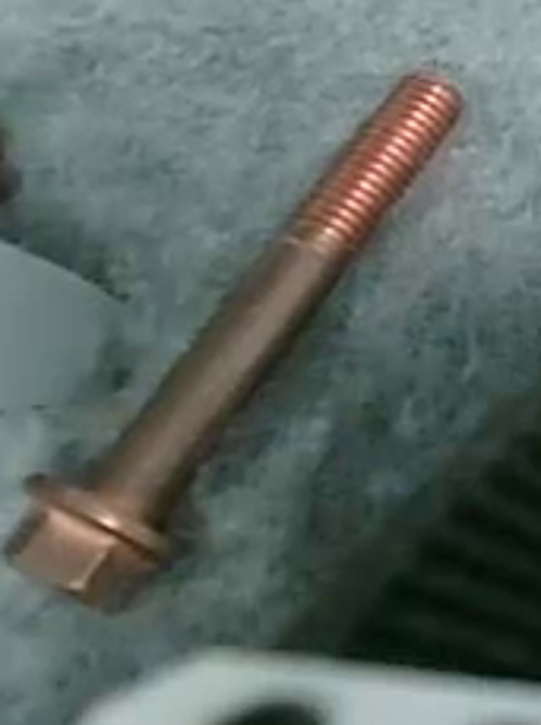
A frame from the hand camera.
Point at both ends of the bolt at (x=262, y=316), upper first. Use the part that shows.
(x=439, y=78) and (x=60, y=592)
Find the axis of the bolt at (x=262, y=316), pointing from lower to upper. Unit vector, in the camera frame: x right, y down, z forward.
[0.53, -0.83, 0.19]
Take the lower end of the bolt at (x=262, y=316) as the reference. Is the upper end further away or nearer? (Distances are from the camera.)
Further away
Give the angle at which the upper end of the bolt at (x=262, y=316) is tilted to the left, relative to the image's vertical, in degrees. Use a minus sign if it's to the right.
-36
